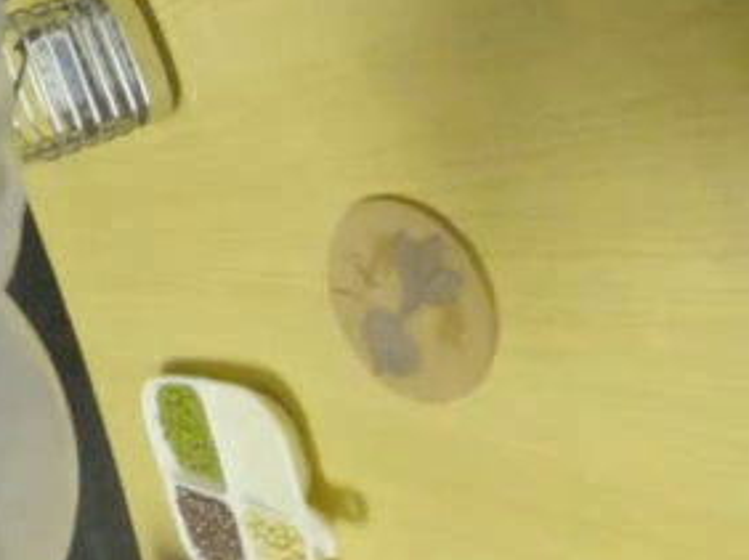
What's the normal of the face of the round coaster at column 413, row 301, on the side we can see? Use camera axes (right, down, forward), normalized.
[-0.75, 0.31, -0.59]

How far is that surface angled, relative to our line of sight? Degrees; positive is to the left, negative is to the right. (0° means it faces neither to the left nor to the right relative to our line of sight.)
49

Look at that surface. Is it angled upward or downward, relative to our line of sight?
down

